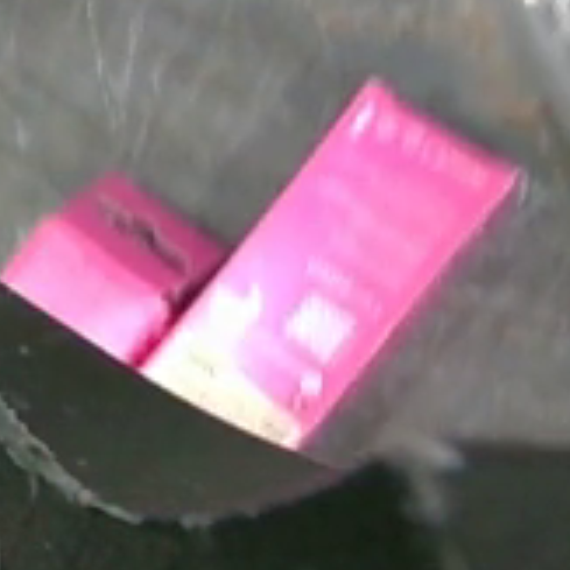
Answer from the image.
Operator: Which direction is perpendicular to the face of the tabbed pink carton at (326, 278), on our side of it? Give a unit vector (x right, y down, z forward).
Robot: x=-0.10, y=-0.14, z=-0.99
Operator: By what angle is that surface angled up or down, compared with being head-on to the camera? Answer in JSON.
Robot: {"direction": "up", "degrees": 8}
